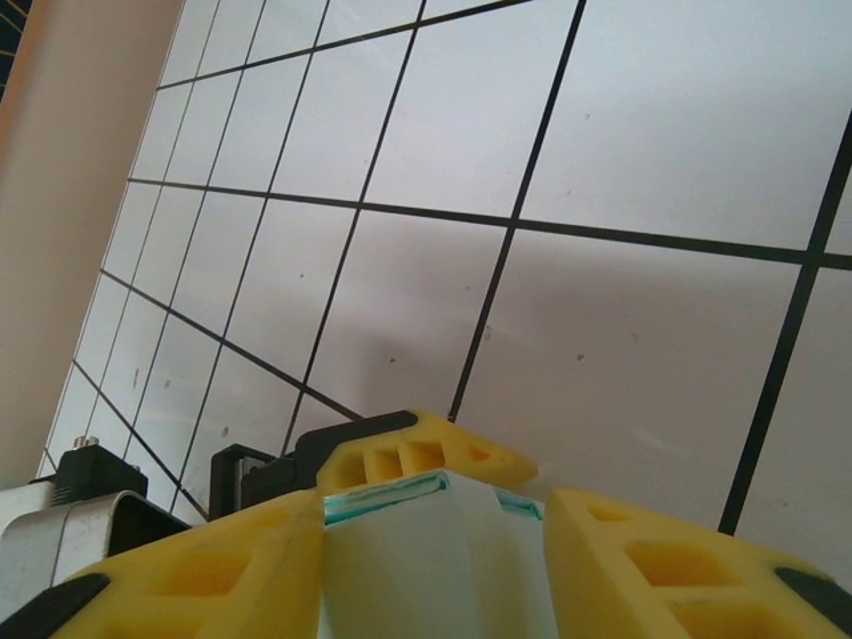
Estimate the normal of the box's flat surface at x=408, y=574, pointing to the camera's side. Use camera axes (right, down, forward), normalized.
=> [-0.40, -0.33, -0.86]
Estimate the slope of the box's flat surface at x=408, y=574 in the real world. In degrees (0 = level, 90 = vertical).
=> 18°.
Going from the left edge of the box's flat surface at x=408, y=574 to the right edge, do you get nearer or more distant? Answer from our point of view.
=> Nearer.
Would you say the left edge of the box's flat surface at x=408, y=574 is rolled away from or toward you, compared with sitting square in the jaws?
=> Away.
